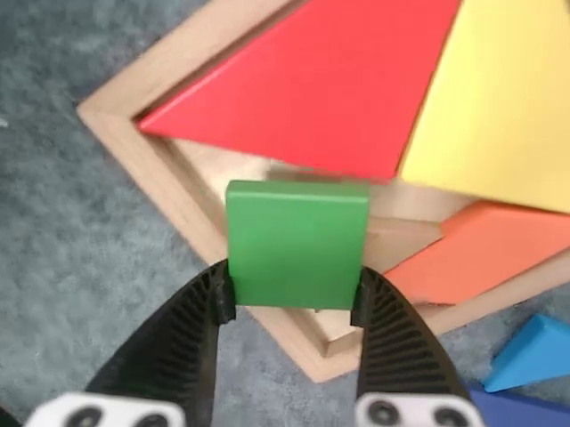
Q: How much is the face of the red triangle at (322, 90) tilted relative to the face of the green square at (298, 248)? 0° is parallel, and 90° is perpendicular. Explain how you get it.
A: Normal (right, down, forward): [-0.05, 0.48, -0.88]
Other normal: [-0.06, 0.49, -0.87]
Result: 1 deg
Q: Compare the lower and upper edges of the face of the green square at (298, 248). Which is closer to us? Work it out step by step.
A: Normal (right, down, forward): [-0.06, 0.49, -0.87]
Result: upper
